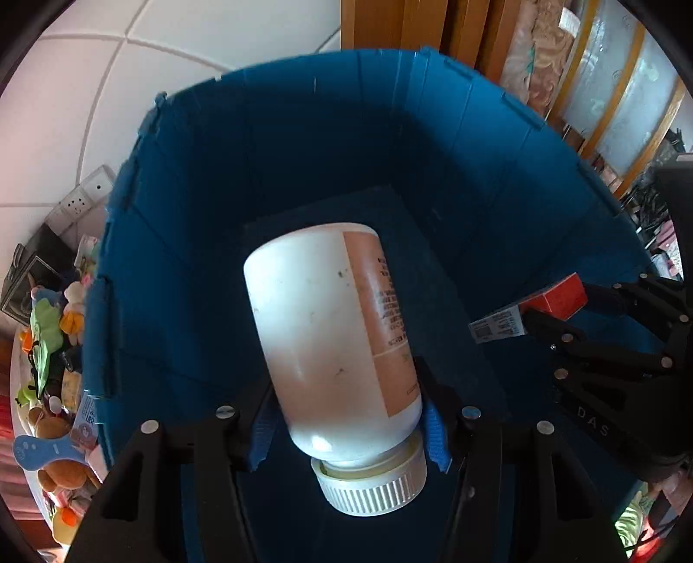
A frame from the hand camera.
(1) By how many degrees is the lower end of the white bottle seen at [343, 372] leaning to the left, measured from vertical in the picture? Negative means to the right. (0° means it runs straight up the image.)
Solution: -16
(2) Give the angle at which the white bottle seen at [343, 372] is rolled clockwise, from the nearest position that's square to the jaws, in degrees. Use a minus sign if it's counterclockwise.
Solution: -16
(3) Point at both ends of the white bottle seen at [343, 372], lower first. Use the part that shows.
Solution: [386, 513] and [304, 228]
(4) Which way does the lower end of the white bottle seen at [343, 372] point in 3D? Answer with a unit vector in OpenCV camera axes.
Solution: x=0.26, y=0.96, z=-0.09
